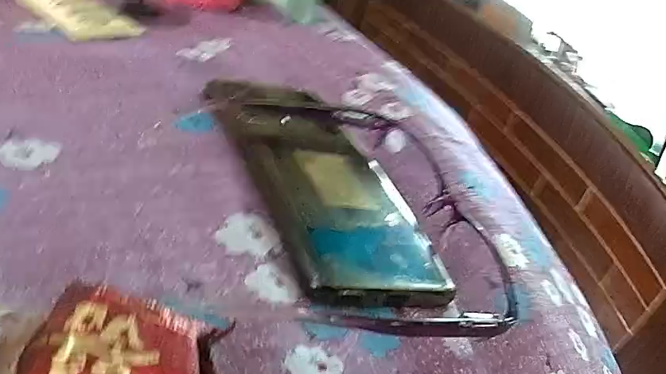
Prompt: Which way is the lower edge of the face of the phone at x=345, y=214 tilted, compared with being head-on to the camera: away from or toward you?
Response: Toward

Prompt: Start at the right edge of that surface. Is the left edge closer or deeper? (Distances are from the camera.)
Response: Closer

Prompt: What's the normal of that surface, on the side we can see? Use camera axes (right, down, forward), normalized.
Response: (0.35, -0.79, -0.50)

